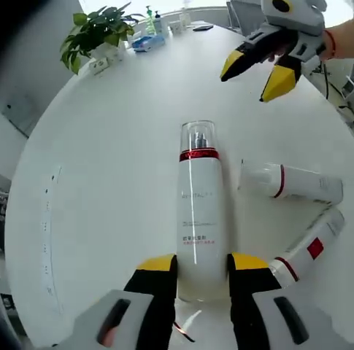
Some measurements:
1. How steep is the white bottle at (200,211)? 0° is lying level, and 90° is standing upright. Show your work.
Ends: upper (195,121); lower (204,300)
Axis, lower to upper (right, down, forward): (0.01, -0.91, 0.42)
Up: (-0.25, -0.43, -0.87)
Result: 1°
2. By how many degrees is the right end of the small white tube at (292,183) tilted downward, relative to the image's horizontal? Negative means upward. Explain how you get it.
Ends: right (343,192); left (240,176)
Result: 9
